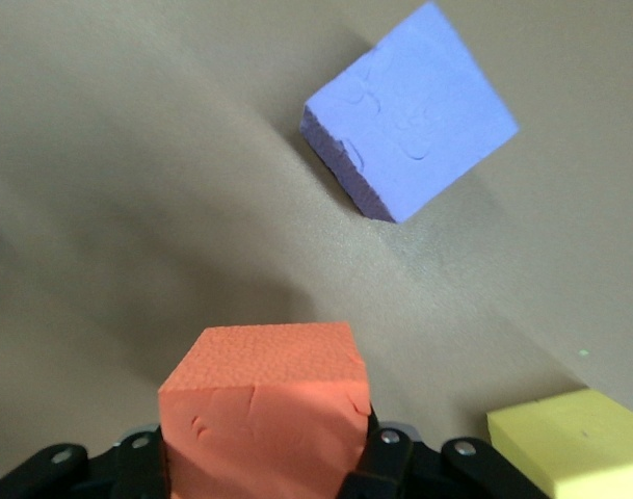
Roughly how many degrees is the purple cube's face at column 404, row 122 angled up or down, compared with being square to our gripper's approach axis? 0°.
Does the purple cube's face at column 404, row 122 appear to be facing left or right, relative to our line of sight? Right.
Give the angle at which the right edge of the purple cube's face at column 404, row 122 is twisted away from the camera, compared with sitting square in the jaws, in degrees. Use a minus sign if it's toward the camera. 2
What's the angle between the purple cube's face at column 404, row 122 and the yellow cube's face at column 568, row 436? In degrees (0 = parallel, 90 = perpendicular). 88°.
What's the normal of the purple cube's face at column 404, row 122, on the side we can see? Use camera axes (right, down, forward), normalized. (0.07, 0.12, -0.99)
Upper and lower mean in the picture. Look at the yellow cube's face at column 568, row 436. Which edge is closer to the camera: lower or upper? Lower.
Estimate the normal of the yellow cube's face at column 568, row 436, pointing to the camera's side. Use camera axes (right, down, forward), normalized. (-0.22, -0.96, -0.16)
